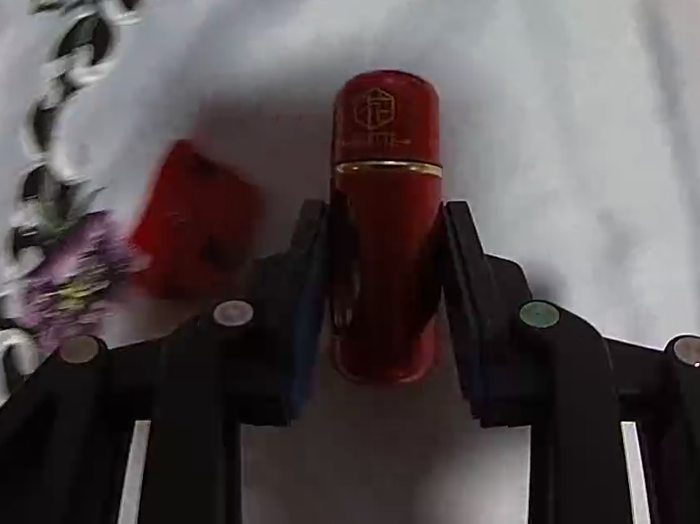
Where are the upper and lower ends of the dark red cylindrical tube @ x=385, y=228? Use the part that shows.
x=389, y=71 and x=382, y=383
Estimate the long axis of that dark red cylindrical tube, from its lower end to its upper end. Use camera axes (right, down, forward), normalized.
(0.03, -1.00, -0.03)
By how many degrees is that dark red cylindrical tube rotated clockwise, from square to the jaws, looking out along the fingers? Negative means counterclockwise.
1
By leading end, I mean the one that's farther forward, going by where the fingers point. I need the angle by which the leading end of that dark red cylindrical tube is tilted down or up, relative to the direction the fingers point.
Up by 57°.
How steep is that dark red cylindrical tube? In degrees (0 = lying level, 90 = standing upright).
5°.
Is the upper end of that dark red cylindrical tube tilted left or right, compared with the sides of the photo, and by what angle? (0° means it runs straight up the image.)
Right by 1°.
